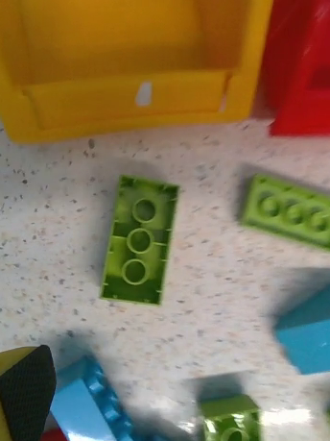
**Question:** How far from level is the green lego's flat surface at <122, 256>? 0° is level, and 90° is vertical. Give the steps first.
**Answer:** Normal (right, down, forward): [0.04, -0.15, -0.99]
Up: [0.13, -0.04, -0.99]
Result: 8 degrees.

